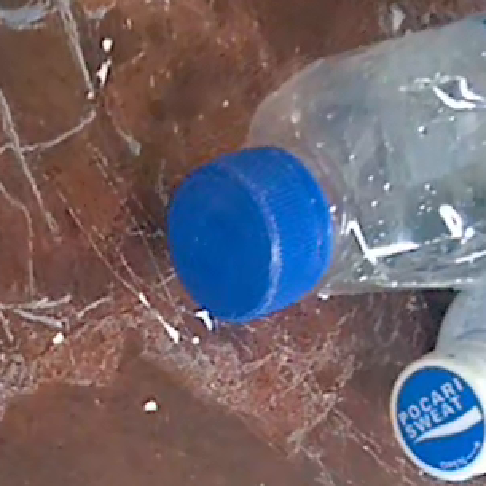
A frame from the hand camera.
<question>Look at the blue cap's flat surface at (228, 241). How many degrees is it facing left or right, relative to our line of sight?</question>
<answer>43 degrees left.</answer>
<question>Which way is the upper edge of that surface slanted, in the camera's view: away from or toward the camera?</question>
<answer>Toward the camera.</answer>
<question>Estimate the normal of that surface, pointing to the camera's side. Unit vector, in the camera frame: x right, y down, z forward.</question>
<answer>(-0.66, 0.23, -0.72)</answer>
